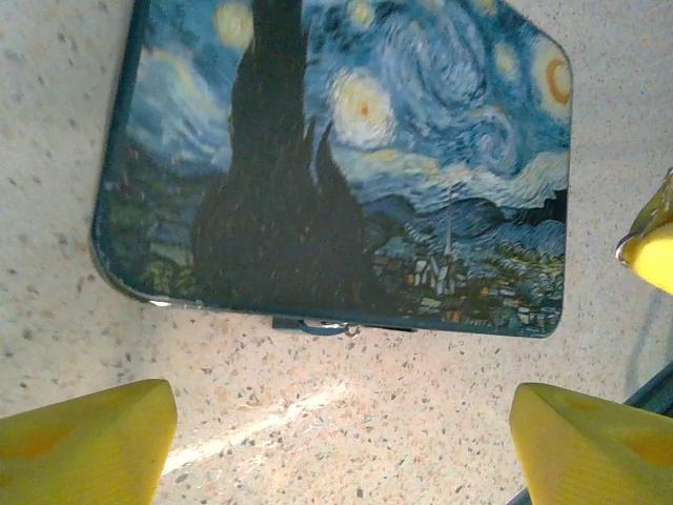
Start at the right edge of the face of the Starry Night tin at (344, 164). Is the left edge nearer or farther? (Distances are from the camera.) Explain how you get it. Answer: Normal (right, down, forward): [0.54, -0.04, -0.84]
Result: nearer
